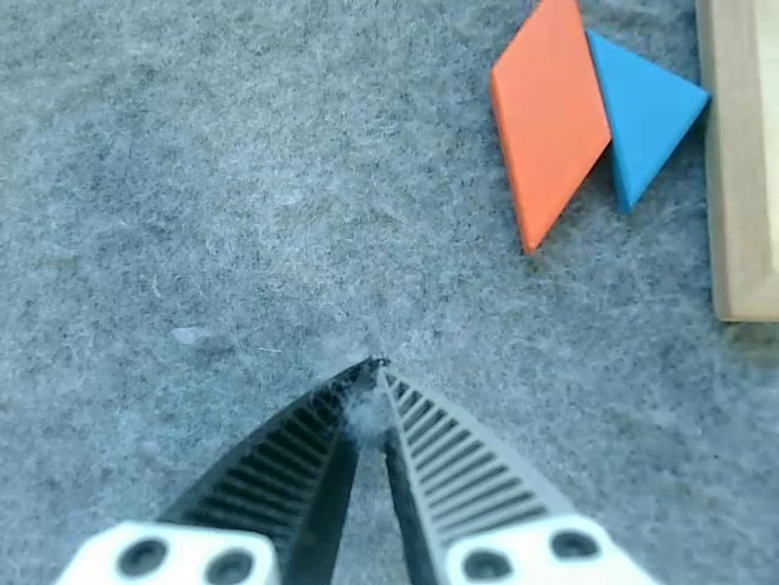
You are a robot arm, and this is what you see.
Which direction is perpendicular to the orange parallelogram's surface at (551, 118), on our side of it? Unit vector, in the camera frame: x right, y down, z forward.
x=-0.16, y=-0.17, z=-0.97
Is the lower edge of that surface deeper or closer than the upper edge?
Closer.
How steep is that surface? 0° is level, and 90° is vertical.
1 degree.
